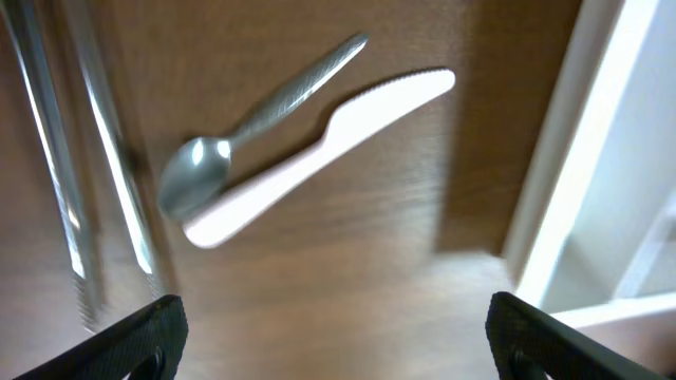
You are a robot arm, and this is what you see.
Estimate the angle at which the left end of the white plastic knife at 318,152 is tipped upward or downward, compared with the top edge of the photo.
35 degrees down
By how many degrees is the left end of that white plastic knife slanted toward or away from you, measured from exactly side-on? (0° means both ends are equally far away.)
5 degrees away
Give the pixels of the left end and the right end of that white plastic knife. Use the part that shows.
191,242 and 446,61
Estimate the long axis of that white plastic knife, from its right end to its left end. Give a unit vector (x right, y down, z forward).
x=-0.82, y=0.57, z=0.08
